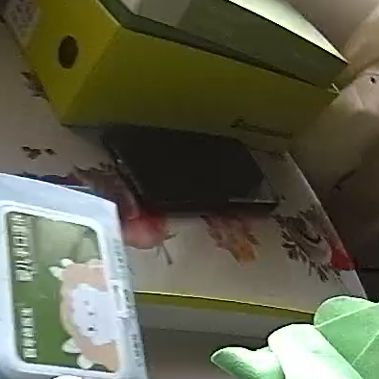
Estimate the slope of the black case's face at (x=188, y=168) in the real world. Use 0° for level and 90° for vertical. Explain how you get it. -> Normal (right, down, forward): [0.56, -0.61, -0.56]
Up: [0.57, -0.61, -0.55]
Result: 1°
